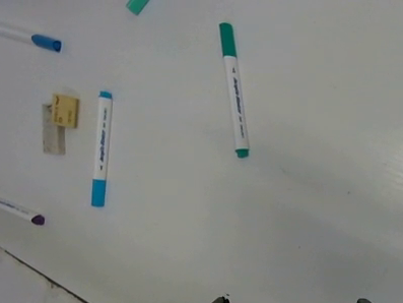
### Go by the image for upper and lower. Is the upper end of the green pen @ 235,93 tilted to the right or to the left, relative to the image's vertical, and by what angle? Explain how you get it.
Ends: upper 225,22; lower 244,157
Result: 8° left

